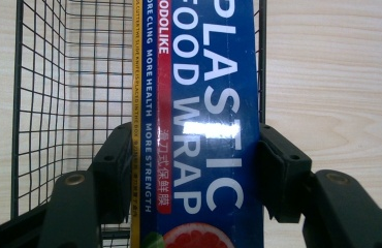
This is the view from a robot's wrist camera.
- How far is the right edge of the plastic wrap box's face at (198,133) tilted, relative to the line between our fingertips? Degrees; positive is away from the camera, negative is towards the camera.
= 8
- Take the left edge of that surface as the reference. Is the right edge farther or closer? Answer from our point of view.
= Farther.
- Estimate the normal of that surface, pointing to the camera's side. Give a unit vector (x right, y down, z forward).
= x=0.22, y=-0.15, z=-0.96
